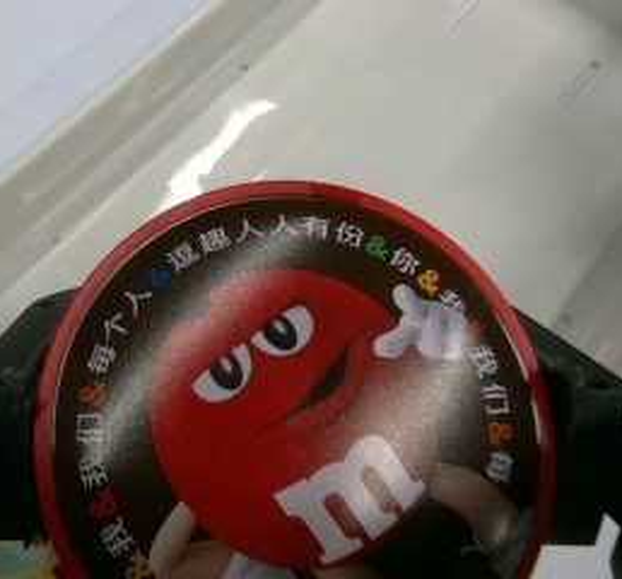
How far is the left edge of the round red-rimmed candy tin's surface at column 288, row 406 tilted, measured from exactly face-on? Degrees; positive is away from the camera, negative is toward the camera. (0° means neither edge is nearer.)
-8

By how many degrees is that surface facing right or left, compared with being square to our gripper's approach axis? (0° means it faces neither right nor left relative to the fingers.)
0°

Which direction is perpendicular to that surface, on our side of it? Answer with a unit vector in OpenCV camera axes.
[0.18, -0.11, -0.98]

